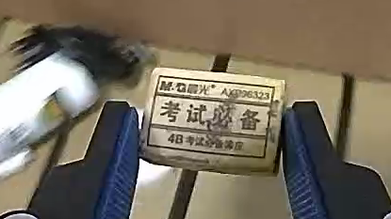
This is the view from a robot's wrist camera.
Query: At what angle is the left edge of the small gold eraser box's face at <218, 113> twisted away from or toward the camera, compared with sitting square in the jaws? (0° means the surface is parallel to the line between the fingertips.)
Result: away from the camera by 7 degrees
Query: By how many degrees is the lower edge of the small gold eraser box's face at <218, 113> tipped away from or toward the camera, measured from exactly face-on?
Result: toward the camera by 21 degrees
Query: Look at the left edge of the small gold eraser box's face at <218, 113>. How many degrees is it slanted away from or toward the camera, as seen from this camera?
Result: away from the camera by 7 degrees
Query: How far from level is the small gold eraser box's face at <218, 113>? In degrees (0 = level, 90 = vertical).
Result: 8 degrees
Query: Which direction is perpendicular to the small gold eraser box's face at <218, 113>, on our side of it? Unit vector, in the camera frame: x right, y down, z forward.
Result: (-0.14, -0.36, -0.92)
